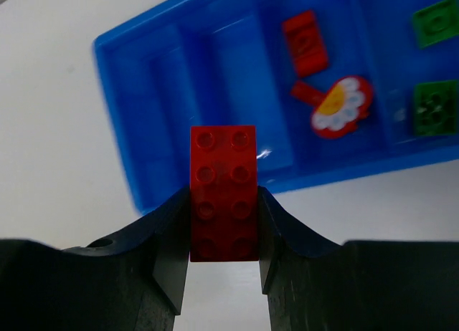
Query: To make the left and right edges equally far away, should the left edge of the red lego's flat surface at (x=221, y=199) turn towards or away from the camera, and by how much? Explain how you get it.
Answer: Normal (right, down, forward): (-0.04, -0.18, -0.98)
Result: turn it towards the camera by 4 deg
